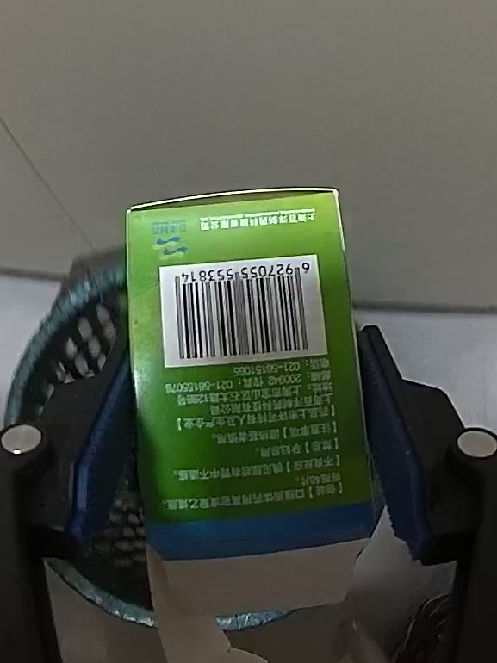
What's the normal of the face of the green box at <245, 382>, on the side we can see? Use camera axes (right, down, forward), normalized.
x=0.03, y=-0.13, z=-0.99
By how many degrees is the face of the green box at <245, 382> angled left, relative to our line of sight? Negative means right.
-2
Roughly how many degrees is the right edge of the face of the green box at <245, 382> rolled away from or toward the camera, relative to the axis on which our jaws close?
Away by 3 degrees
